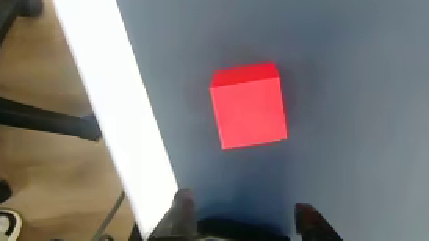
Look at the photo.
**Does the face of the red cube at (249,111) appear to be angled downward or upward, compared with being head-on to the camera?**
Down

